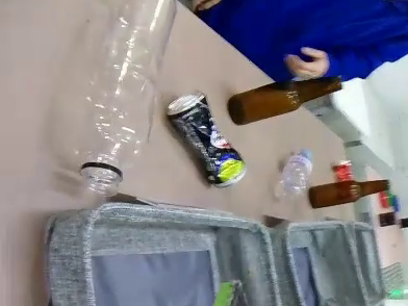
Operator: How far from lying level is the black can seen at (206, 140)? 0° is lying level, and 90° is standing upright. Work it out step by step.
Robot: Ends: lower (234, 183); upper (179, 97)
Axis, upper to lower (right, down, forward): x=0.51, y=0.74, z=0.44
Up: x=0.79, y=-0.23, z=-0.57
Result: 1°
